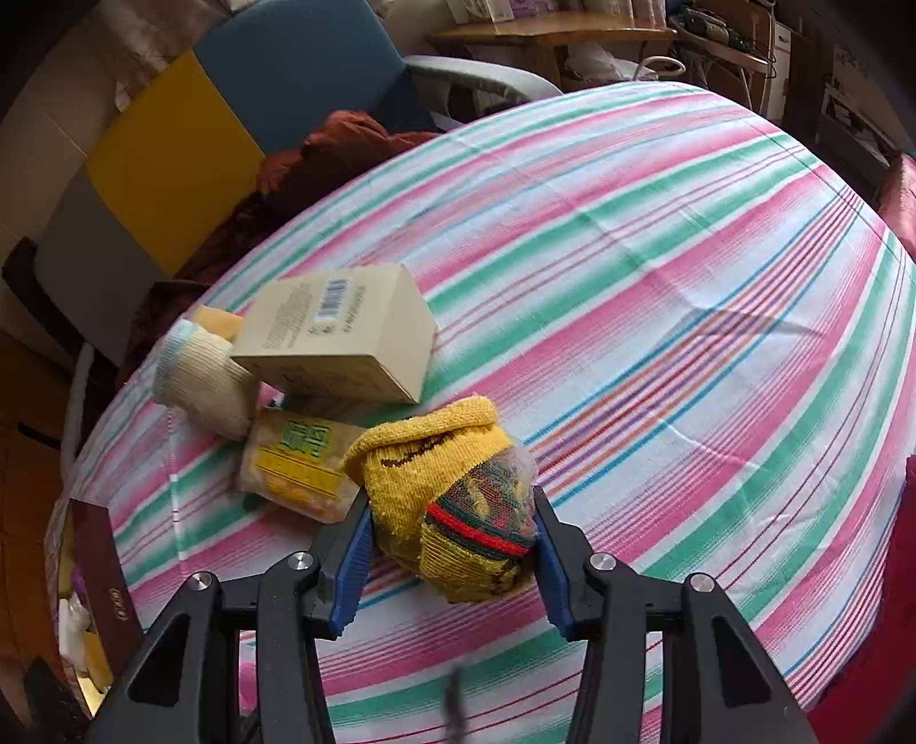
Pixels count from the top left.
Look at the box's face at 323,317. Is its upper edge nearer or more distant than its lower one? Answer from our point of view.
more distant
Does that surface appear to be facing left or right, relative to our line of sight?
left
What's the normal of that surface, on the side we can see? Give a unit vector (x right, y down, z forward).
(-0.24, -0.43, -0.87)
